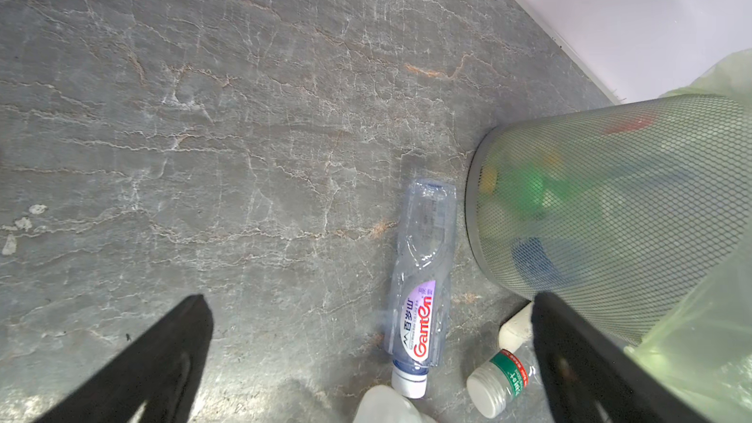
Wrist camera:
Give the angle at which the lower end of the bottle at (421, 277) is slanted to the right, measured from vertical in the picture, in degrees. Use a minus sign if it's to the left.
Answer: -5
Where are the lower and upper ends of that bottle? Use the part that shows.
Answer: (410, 398) and (430, 180)
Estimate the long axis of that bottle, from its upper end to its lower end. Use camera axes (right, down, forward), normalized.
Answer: [-0.15, 0.98, -0.10]
